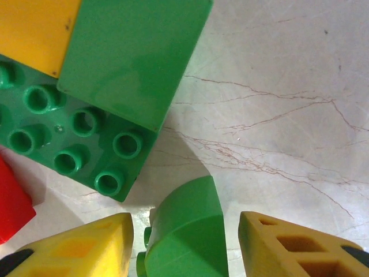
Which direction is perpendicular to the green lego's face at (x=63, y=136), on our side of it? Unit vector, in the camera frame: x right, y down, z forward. x=-0.02, y=0.25, z=-0.97
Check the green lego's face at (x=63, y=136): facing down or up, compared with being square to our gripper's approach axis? up
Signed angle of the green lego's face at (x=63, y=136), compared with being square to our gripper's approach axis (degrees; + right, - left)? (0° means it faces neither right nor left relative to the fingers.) -1
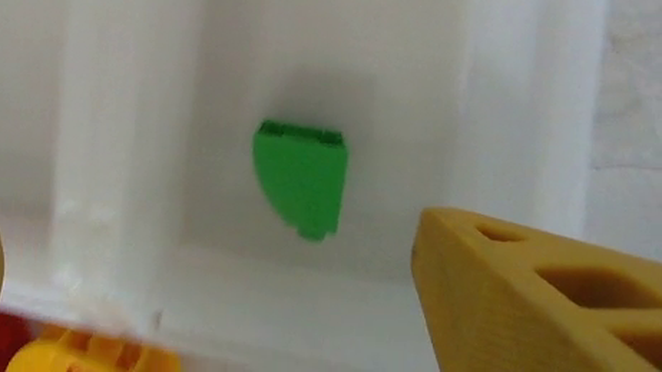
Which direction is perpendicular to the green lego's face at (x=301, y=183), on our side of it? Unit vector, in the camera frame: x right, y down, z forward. x=-0.01, y=0.25, z=-0.97
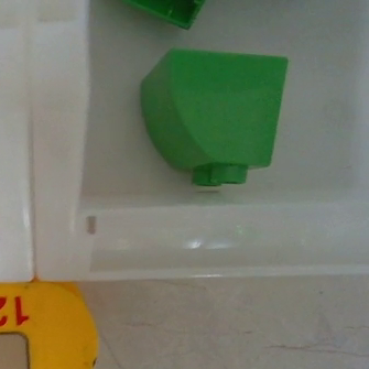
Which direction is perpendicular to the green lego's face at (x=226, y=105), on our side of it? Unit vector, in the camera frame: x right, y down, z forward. x=0.25, y=-0.02, z=-0.97
